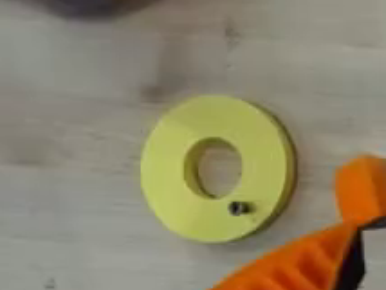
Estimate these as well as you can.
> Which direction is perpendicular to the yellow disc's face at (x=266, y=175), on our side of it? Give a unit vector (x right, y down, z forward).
[-0.46, -0.08, -0.89]
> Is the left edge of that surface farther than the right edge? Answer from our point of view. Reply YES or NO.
YES
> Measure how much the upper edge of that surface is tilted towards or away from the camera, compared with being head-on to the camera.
away by 3°
